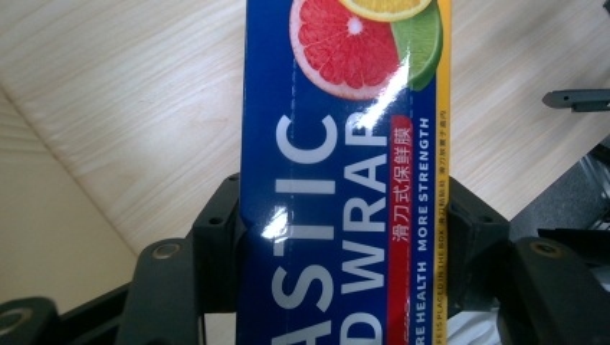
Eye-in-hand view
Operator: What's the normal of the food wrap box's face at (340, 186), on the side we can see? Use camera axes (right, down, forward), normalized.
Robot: (0.02, -0.05, -1.00)
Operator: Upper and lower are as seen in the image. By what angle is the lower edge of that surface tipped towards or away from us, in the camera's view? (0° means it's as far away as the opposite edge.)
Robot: 0°
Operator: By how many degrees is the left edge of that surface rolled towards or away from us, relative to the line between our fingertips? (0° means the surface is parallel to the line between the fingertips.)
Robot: towards by 1°
